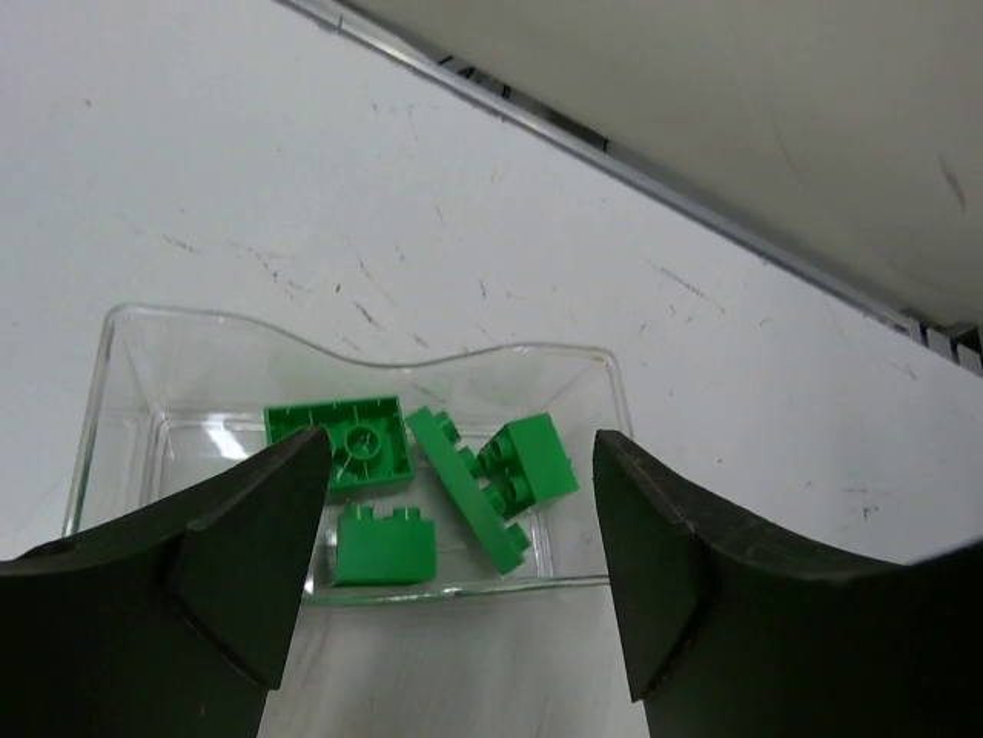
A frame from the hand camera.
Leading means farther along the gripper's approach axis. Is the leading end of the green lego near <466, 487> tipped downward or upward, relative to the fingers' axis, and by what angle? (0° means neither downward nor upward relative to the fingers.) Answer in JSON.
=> {"direction": "up", "degrees": 20}
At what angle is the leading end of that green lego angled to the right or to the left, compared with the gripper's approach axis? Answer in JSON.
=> {"direction": "left", "degrees": 32}
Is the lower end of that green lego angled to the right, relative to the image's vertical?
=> yes
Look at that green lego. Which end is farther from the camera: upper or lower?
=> the upper end
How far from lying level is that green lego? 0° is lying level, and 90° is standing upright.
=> 3 deg
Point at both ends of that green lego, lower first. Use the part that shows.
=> <513, 568> and <420, 408>
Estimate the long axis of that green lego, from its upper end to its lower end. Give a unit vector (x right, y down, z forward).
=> x=0.51, y=0.81, z=-0.28
